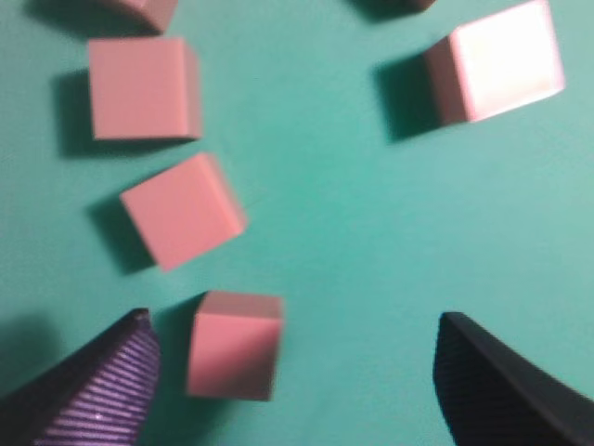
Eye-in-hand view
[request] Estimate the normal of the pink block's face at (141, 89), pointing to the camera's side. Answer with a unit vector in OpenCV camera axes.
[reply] x=0.02, y=0.15, z=-0.99
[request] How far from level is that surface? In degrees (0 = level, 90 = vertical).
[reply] 2 deg
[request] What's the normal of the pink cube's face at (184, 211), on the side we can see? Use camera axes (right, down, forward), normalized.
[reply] x=0.03, y=0.18, z=-0.98
